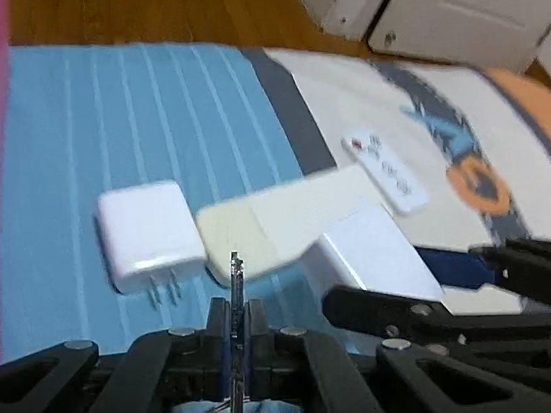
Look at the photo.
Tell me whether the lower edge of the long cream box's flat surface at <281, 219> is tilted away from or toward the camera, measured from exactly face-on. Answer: toward
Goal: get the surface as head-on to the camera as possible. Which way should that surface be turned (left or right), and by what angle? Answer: turn it 23 degrees left
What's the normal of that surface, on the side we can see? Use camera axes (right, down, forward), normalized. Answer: [0.33, -0.53, -0.78]
